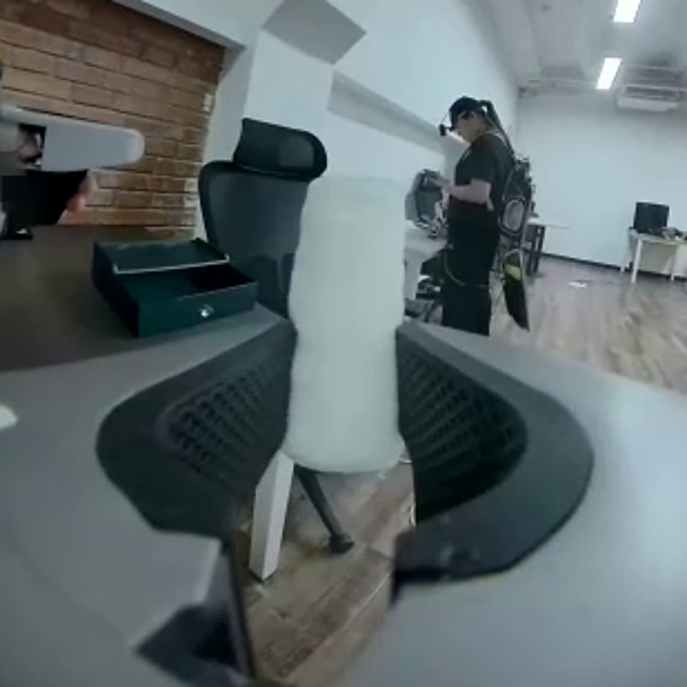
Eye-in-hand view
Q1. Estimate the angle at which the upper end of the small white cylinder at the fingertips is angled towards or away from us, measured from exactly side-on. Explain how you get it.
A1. Ends: upper (355, 178); lower (341, 472)
Axis, lower to upper (right, down, forward): x=0.05, y=-0.99, z=-0.13
Result: Towards by 4 degrees.

